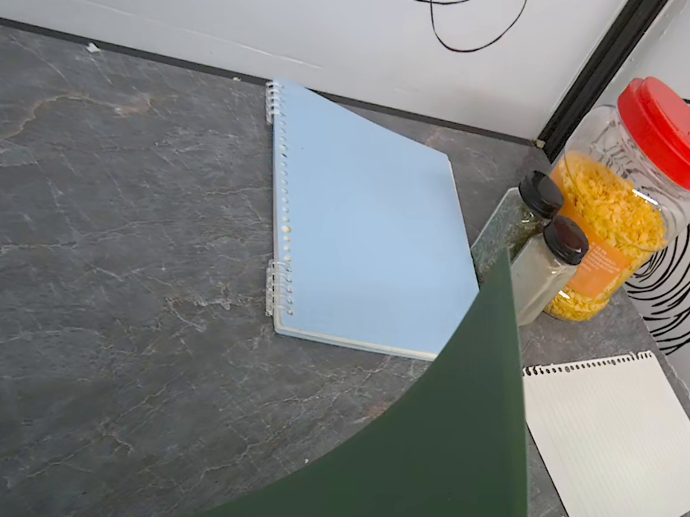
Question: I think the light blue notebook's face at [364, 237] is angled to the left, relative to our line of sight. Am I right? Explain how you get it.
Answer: Normal (right, down, forward): x=0.36, y=-0.63, z=-0.69
Result: no

